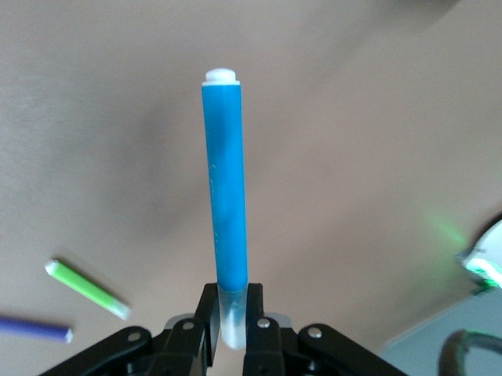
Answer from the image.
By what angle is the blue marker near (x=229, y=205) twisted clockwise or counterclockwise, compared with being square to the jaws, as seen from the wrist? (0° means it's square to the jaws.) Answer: 1 deg CCW
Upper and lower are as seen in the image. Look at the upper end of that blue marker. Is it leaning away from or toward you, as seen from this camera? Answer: Toward
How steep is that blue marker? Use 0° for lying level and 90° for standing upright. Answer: 15 deg
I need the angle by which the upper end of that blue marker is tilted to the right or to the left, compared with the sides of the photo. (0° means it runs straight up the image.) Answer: 4 deg left
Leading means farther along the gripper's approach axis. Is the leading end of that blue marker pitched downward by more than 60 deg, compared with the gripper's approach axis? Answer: Yes
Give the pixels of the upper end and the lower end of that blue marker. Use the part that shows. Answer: (x=220, y=68) and (x=238, y=349)
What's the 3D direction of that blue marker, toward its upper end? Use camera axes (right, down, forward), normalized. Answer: (-0.03, -0.93, -0.36)
